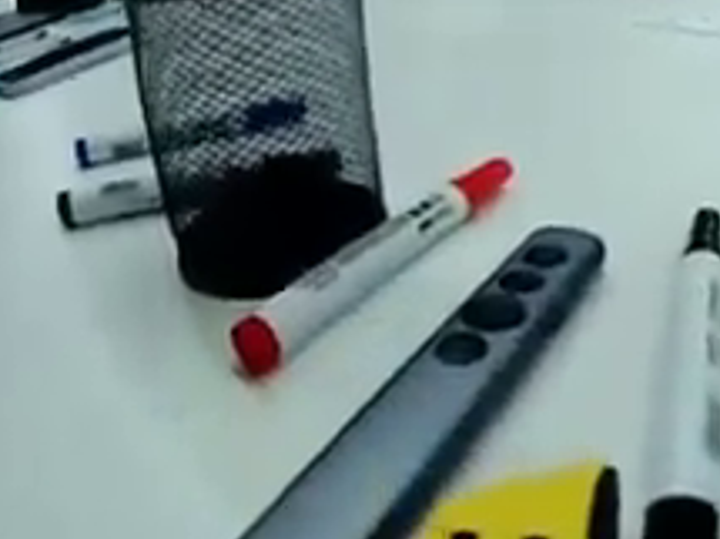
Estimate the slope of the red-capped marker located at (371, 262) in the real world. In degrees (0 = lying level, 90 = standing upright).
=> 0°
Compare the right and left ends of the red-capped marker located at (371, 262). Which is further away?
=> the right end
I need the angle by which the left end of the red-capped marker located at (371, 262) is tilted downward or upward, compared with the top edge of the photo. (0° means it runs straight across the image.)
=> 35° downward
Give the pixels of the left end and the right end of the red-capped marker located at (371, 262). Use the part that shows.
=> (234, 359) and (511, 166)
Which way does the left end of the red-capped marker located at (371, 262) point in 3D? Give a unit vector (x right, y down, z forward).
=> [-0.67, 0.46, -0.58]
